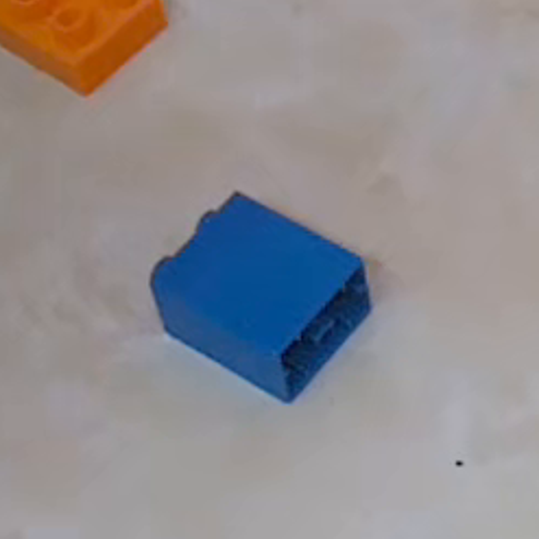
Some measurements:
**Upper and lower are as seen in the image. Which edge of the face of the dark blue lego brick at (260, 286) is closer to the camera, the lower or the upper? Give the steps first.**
Normal (right, down, forward): (-0.22, -0.64, -0.74)
Result: lower

